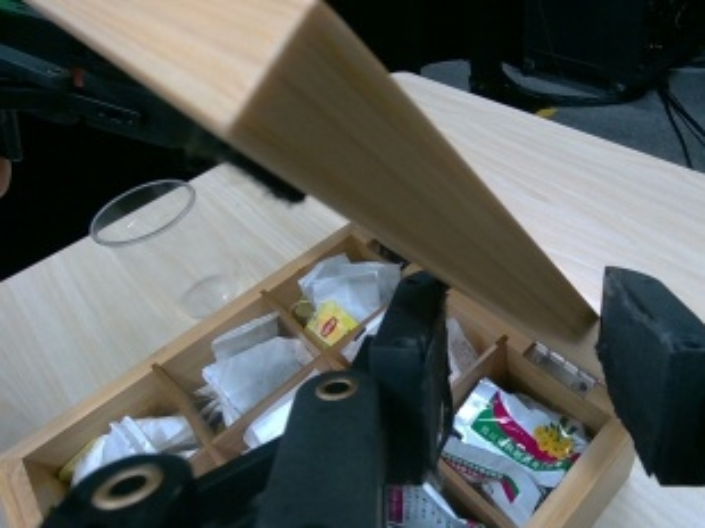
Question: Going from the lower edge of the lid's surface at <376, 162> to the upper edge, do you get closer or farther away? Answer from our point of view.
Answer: Closer

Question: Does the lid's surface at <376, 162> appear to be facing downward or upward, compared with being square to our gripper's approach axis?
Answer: Downward

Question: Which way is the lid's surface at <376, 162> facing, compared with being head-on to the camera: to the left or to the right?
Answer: To the right

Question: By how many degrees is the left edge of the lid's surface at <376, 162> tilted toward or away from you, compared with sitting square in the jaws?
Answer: Toward me by 40°

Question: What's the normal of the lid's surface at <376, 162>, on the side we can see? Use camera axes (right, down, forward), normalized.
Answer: x=0.47, y=0.45, z=-0.76

